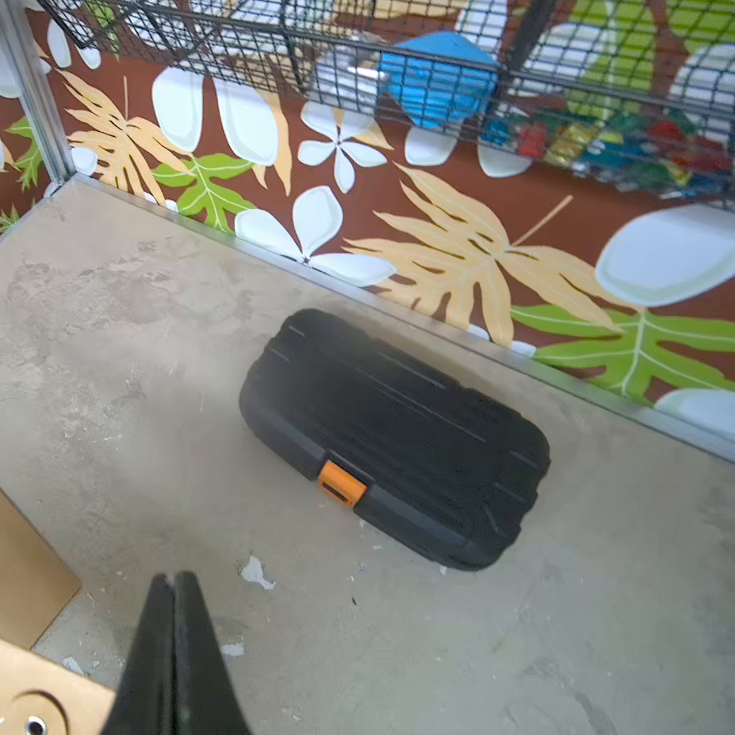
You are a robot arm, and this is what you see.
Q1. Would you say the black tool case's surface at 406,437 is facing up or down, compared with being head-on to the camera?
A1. Up.

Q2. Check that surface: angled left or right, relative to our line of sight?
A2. Right.

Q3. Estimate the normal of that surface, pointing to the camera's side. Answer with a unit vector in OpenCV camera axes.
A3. x=0.23, y=-0.51, z=-0.83

